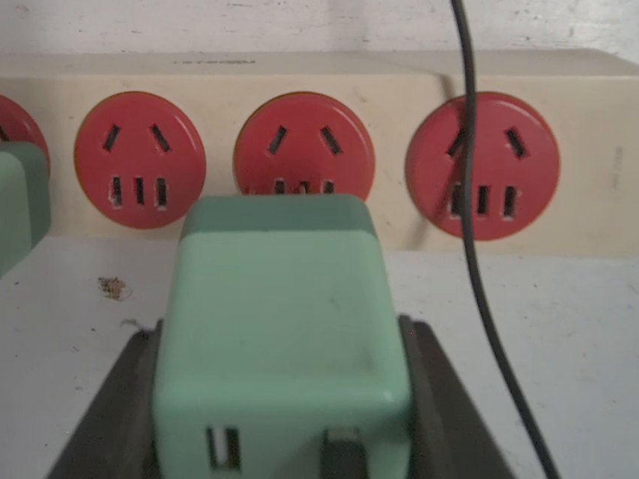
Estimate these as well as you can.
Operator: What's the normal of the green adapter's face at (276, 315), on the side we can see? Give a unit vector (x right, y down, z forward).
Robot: (0.06, -0.77, -0.64)
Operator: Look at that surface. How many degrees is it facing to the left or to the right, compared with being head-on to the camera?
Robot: Right by 2 degrees
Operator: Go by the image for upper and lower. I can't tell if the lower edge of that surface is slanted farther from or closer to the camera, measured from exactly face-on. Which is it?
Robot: Closer
